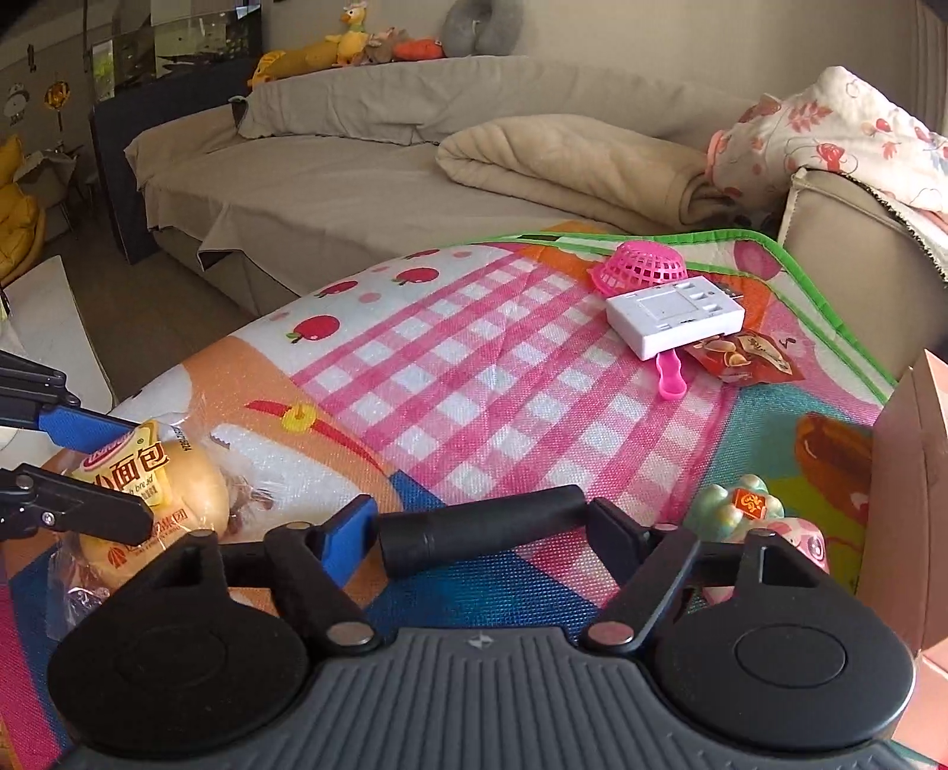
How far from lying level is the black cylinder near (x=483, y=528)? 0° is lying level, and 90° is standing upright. 9°
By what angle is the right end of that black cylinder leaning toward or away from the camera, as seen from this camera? 22° away from the camera
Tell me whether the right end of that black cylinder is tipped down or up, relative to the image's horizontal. up
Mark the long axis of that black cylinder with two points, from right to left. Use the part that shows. (x=585, y=502) and (x=380, y=550)
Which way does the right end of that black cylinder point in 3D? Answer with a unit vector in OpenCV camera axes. x=0.92, y=-0.10, z=0.39
